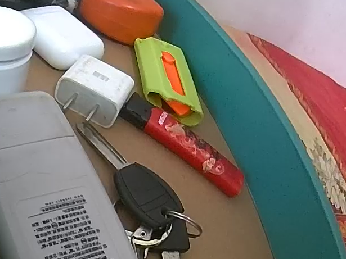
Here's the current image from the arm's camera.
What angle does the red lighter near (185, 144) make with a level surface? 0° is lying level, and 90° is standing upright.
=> 2°
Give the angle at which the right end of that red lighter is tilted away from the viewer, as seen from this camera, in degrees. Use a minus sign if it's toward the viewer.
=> 8
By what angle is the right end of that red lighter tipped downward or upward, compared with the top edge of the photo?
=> 36° down
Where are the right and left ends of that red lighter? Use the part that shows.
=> (241, 188) and (124, 104)
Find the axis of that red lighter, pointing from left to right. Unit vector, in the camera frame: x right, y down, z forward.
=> x=0.84, y=0.54, z=0.08
